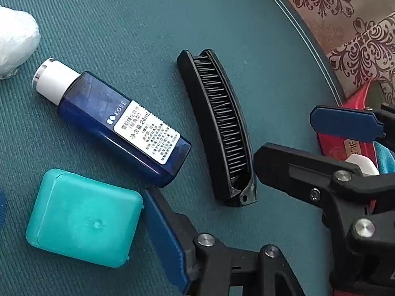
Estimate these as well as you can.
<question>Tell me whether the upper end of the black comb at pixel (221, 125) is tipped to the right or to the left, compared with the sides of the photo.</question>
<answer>To the left.</answer>
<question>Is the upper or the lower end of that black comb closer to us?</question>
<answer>The lower end.</answer>
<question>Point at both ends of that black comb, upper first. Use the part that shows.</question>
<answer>(193, 46) and (238, 207)</answer>
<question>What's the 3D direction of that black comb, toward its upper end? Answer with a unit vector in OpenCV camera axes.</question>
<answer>[-0.25, -0.96, 0.10]</answer>
